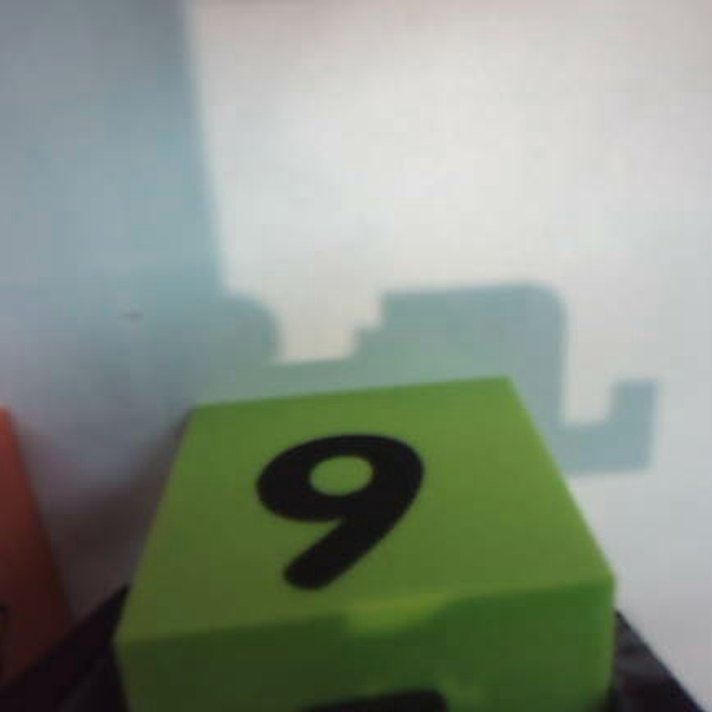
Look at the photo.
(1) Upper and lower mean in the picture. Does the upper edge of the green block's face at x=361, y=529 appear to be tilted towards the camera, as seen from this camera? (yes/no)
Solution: No.
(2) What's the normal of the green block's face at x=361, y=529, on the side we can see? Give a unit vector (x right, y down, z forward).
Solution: [-0.07, -0.92, -0.40]
